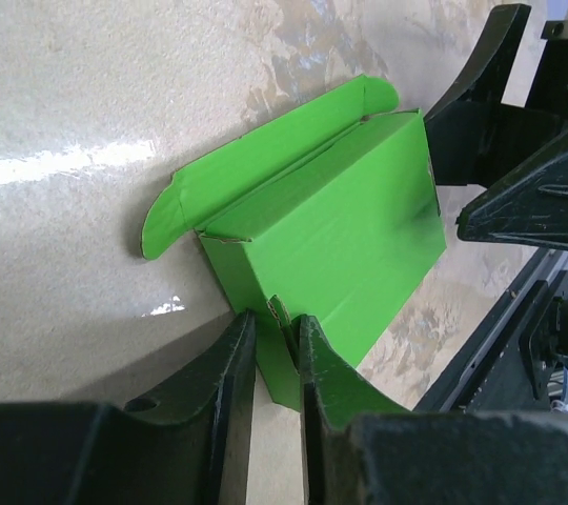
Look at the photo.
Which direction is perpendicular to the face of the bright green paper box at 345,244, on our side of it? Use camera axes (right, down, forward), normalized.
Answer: (0.70, 0.06, -0.71)
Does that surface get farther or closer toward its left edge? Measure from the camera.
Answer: Closer.
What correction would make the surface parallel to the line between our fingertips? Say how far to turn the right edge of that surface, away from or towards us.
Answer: Turn it 46 deg towards us.
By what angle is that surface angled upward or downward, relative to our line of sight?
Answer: 5 deg down.
